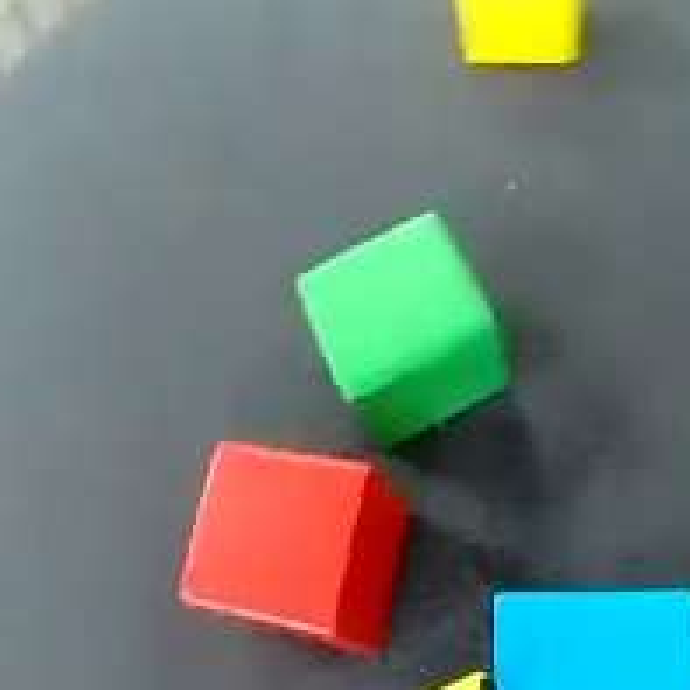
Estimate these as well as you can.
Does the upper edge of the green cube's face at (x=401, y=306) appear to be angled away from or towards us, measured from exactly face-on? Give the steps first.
Normal (right, down, forward): x=-0.30, y=-0.44, z=-0.85
Result: Away from us.

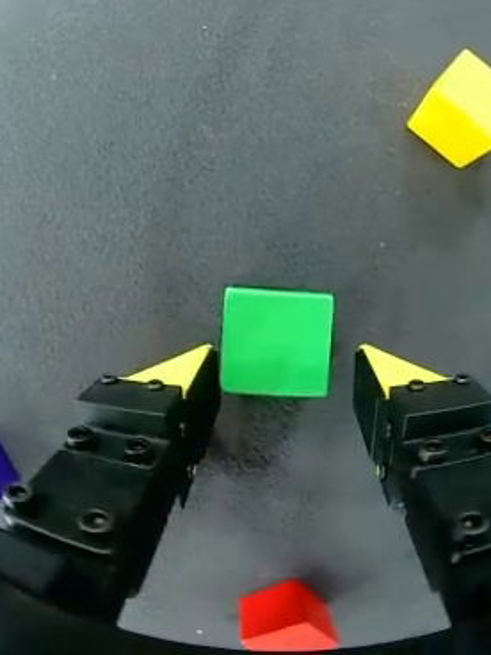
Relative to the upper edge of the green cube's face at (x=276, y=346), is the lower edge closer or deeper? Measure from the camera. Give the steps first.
Normal (right, down, forward): x=-0.01, y=0.10, z=-0.99
Result: Deeper.

